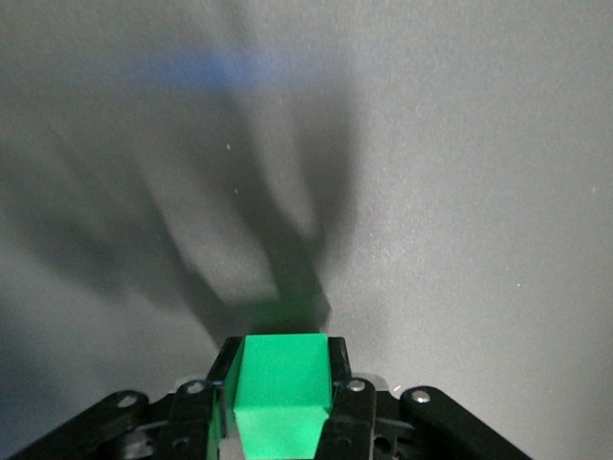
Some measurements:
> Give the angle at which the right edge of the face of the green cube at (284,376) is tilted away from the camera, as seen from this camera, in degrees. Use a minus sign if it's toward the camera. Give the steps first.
Normal (right, down, forward): (-0.04, -0.85, -0.53)
Result: -5
